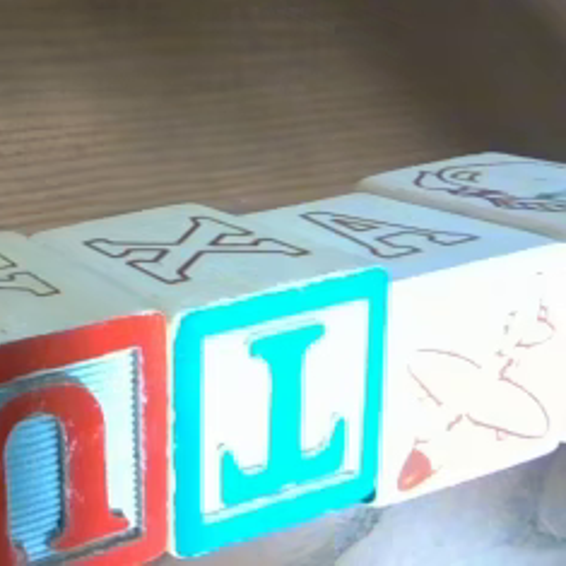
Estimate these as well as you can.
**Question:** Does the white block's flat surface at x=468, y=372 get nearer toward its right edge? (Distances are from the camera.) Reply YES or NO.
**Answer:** NO

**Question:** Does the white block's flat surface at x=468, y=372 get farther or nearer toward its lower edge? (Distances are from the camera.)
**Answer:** farther

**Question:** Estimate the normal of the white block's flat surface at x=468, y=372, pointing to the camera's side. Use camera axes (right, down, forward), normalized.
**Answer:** x=0.72, y=0.29, z=-0.63

